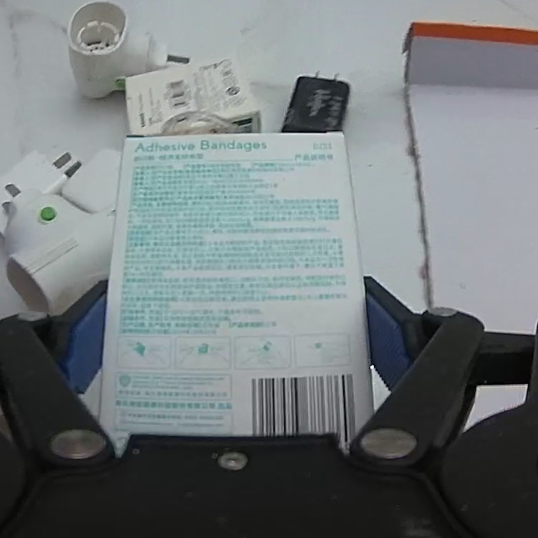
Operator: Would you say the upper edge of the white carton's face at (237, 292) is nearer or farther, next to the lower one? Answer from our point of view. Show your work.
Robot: Normal (right, down, forward): [0.03, -0.36, -0.93]
Result: Farther.
